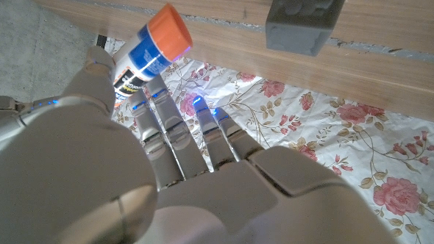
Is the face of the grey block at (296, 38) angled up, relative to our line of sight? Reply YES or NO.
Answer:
NO
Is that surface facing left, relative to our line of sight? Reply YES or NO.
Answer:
YES
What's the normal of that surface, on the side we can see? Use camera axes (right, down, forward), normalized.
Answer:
x=-0.30, y=0.95, z=0.02
